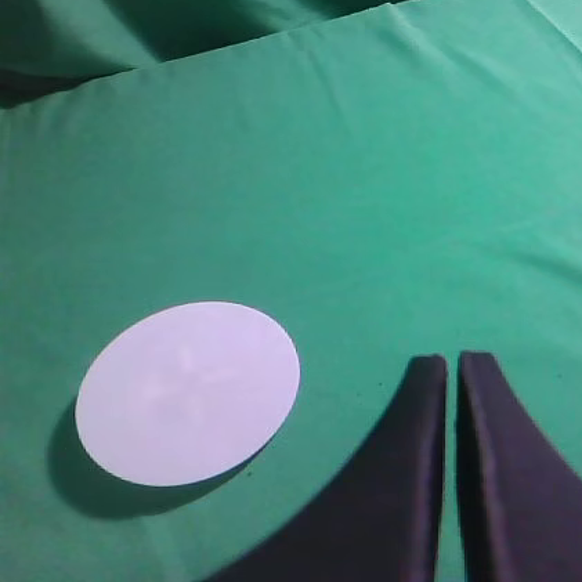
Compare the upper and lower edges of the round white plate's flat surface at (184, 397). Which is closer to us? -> The lower edge.
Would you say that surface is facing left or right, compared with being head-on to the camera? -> Left.
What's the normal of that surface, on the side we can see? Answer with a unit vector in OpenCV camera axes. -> x=-0.15, y=-0.64, z=-0.75
